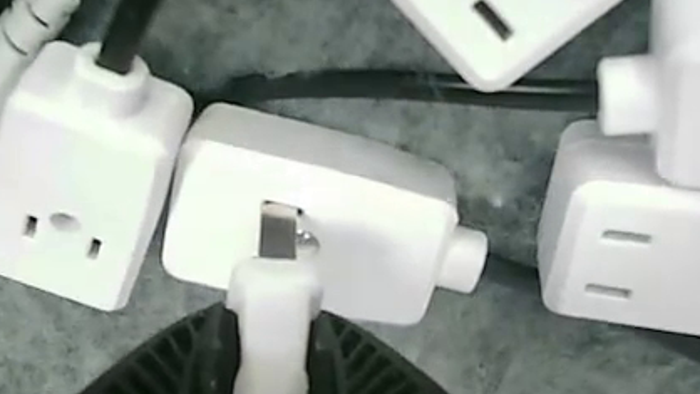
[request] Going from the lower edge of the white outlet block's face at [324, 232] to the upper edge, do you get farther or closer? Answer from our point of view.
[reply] closer
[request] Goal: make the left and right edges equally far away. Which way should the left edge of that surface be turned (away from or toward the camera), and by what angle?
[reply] turn it toward the camera by 9 deg
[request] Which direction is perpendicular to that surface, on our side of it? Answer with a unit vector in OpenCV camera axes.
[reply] (-0.10, 0.56, -0.82)
